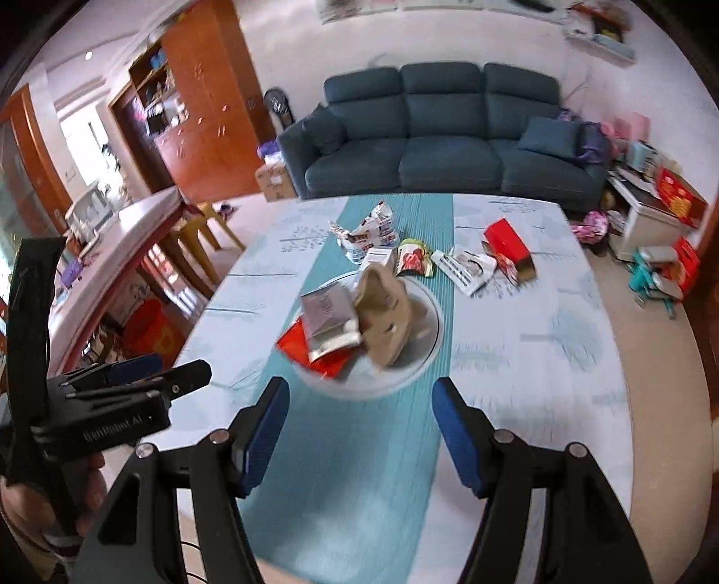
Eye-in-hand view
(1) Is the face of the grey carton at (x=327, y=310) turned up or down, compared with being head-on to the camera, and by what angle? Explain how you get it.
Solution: Normal (right, down, forward): [-0.24, -0.75, -0.62]
Result: up by 48°
